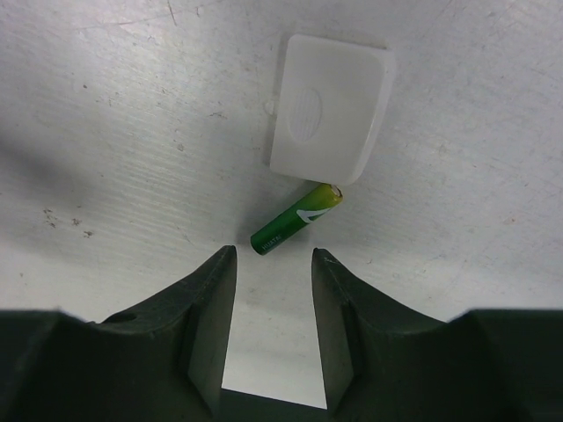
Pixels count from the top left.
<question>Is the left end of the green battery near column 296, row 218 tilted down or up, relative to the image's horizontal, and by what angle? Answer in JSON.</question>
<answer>{"direction": "down", "degrees": 36}</answer>
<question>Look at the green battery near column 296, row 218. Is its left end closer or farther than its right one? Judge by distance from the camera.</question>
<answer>farther</answer>
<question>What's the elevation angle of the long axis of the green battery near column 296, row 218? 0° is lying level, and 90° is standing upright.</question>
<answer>0°</answer>
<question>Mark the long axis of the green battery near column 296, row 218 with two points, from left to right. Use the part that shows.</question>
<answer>column 254, row 249 and column 338, row 187</answer>
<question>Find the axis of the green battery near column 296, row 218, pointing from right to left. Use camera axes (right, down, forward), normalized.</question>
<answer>x=-0.72, y=0.55, z=0.43</answer>
